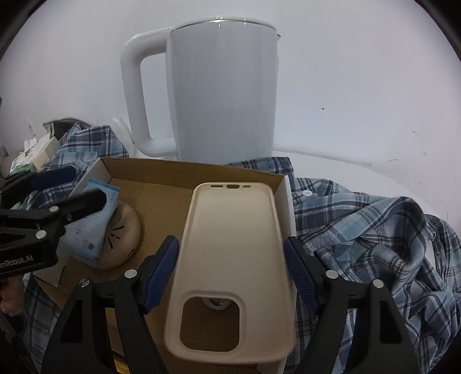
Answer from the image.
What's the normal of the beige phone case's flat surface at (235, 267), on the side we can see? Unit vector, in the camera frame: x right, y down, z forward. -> (0.03, -0.73, -0.68)
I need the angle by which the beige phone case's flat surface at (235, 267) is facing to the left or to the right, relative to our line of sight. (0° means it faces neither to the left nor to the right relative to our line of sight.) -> 3 degrees right
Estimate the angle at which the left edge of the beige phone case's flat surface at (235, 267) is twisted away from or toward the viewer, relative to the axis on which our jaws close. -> 1 degree toward
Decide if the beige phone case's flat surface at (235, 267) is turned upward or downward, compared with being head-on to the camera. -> up
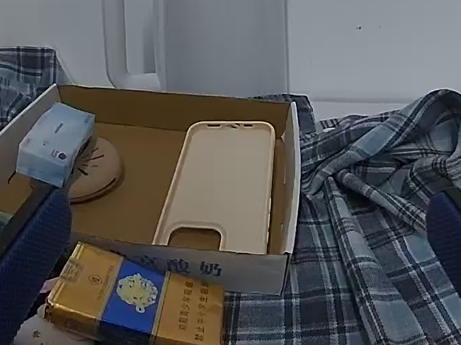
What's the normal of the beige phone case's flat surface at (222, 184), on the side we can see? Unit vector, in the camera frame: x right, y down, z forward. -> (-0.06, -0.68, -0.73)
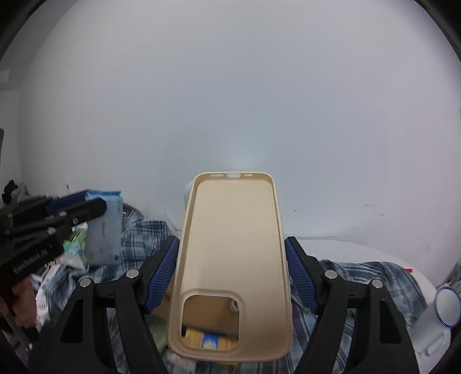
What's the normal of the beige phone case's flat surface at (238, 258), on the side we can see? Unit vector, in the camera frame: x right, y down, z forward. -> (-0.05, -0.68, -0.73)
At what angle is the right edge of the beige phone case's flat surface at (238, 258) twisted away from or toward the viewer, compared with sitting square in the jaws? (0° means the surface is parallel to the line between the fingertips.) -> 3 degrees toward
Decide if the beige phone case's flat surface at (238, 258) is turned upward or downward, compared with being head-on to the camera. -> up
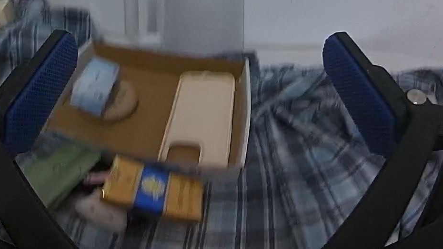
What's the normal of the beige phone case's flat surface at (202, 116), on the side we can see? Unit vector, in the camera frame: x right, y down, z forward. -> (0.04, -0.52, -0.85)
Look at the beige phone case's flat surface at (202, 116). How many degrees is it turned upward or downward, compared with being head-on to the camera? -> 33 degrees up
